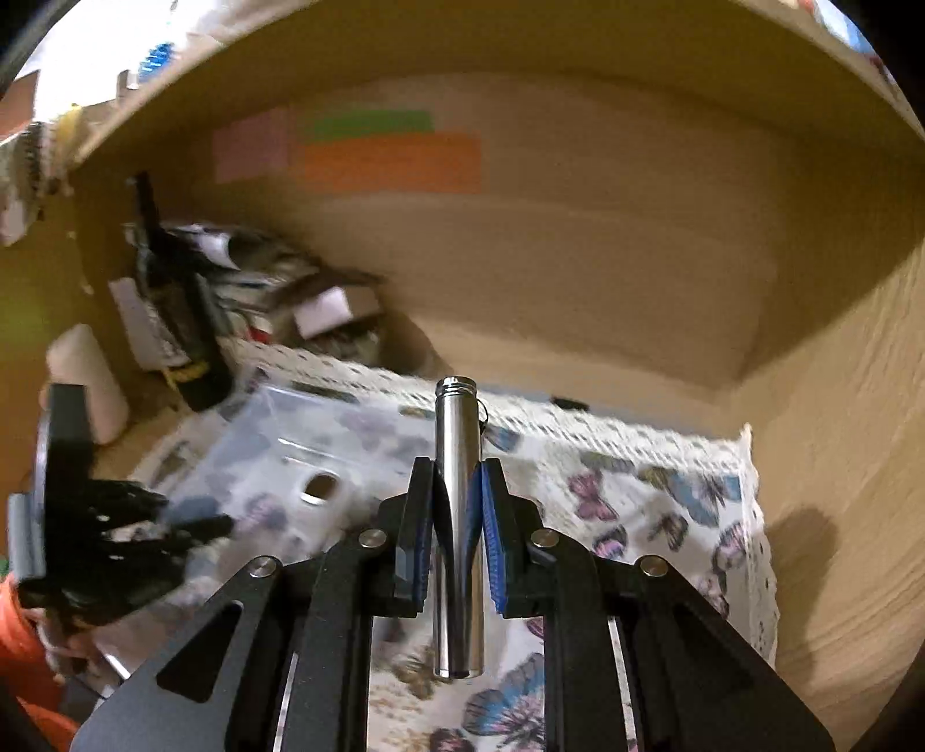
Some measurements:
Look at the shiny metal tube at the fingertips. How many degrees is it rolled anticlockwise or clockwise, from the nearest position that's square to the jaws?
anticlockwise by 2°
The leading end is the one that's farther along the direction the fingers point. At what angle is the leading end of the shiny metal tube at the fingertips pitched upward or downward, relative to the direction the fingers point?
up by 46°
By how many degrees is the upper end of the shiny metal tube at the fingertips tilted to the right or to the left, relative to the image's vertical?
left by 2°
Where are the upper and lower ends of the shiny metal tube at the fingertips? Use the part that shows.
(454, 376) and (462, 677)
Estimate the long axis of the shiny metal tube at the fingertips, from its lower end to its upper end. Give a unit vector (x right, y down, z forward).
x=-0.04, y=-0.86, z=0.51
